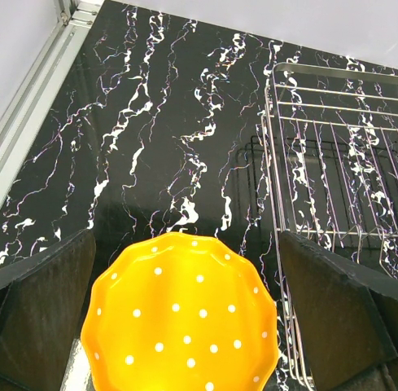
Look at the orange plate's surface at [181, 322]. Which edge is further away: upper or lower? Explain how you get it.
Normal (right, down, forward): (0.16, -0.52, -0.84)
Result: the upper edge
